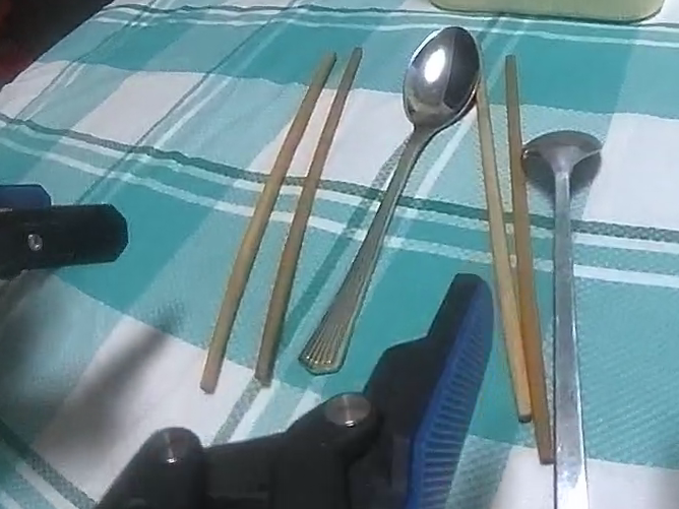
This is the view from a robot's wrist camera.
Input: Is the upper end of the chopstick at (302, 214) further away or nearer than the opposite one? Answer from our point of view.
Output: Further away.
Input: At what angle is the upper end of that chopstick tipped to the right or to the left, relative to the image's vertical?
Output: To the right by 16°.
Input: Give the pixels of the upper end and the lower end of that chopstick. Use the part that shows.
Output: (358, 46) and (260, 384)
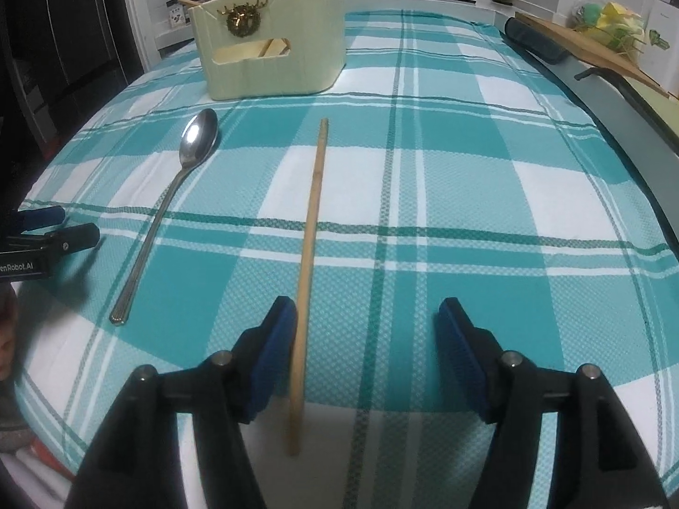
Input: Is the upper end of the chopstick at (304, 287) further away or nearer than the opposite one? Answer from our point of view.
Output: Further away.
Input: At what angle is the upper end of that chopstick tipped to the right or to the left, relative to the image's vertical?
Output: To the right by 5°.
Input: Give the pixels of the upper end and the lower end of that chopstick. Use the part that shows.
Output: (326, 118) and (296, 455)
